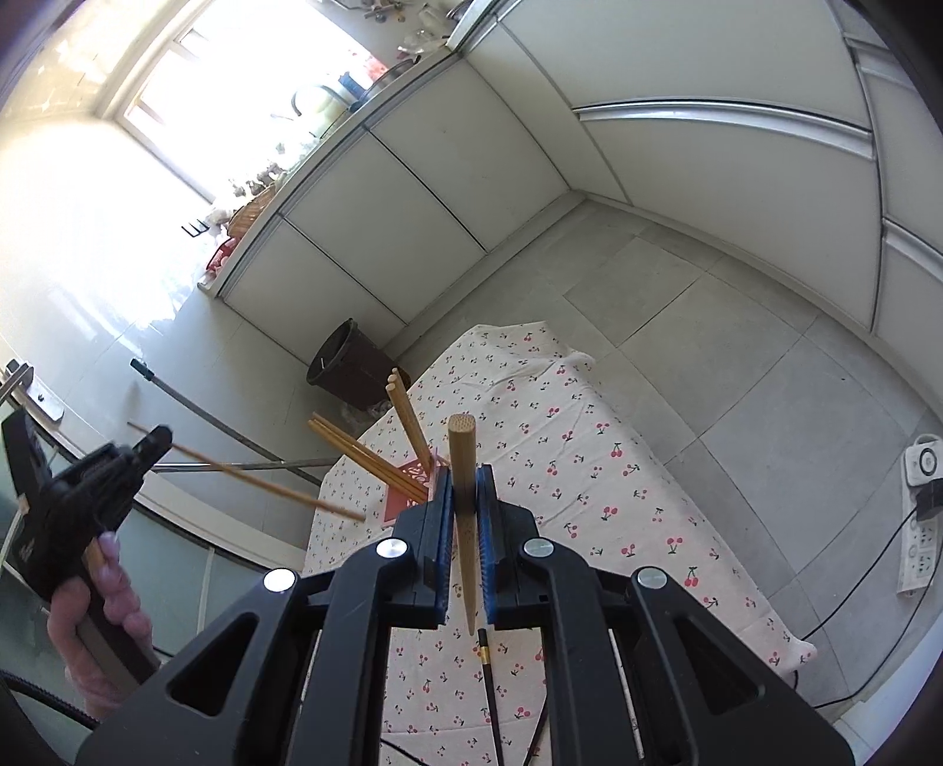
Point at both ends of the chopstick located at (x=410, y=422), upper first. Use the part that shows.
(x=388, y=370) and (x=432, y=474)
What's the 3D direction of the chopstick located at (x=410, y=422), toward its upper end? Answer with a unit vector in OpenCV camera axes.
[-0.13, -0.69, -0.71]
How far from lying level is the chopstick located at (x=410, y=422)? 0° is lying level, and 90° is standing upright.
59 deg
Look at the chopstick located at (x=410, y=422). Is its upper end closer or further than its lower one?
closer
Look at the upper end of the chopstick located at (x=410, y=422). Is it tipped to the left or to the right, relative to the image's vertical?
left
